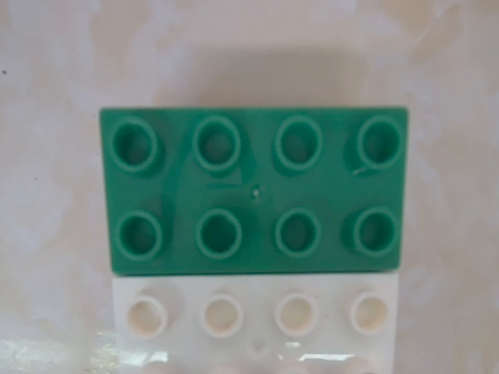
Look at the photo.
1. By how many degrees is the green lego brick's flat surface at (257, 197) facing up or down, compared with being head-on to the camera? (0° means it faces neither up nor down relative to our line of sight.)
7 deg up
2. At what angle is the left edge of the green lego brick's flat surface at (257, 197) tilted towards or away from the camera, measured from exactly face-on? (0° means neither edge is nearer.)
3 deg towards
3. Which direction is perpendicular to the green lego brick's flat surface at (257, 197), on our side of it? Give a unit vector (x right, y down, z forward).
[0.03, -0.14, -0.99]
